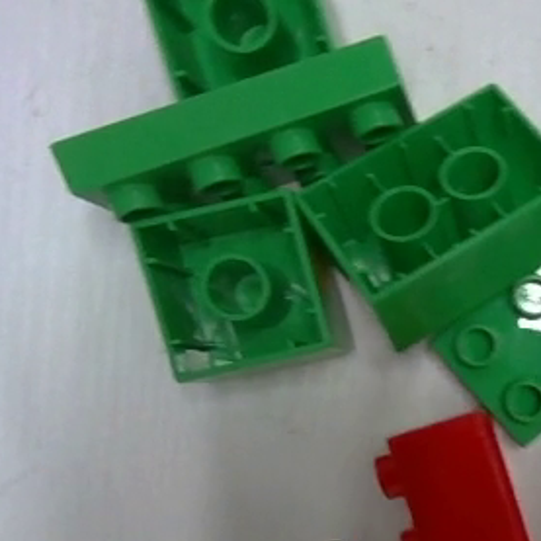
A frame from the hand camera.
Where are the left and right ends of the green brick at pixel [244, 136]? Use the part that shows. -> [72, 193] and [402, 84]
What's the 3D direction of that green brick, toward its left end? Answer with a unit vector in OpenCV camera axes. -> (-0.91, 0.36, 0.22)
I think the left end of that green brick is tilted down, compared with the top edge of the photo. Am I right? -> Yes
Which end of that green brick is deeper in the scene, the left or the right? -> Left
